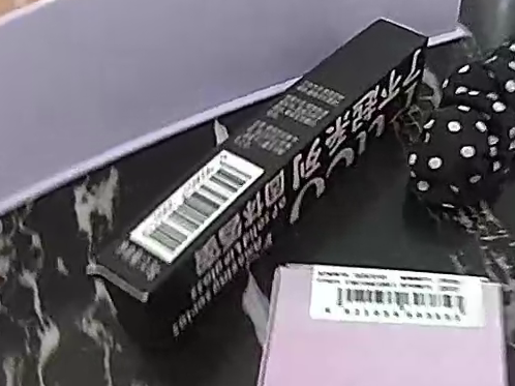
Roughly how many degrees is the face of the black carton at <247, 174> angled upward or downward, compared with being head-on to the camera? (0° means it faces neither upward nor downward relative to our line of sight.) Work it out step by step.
Normal (right, down, forward): [-0.05, -0.67, -0.74]
Result: 44 degrees upward
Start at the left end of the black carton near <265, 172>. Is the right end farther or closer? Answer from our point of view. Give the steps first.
Ends: right <419, 33>; left <119, 321>
Axis, left to right (right, down, forward): [0.62, -0.61, 0.49]
Result: Farther
